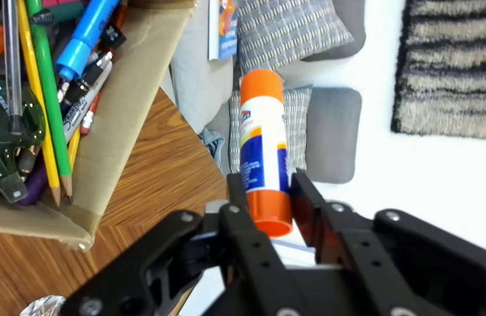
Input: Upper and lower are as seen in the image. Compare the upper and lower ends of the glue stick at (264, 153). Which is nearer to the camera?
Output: lower
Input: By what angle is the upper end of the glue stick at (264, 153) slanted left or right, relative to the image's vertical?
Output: 4 deg left
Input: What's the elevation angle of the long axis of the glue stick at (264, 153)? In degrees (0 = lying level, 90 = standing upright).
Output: 24 deg
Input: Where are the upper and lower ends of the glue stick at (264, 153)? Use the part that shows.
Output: (258, 69) and (269, 238)
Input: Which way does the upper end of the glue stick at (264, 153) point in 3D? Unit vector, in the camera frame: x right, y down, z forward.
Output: (-0.02, -0.84, 0.53)
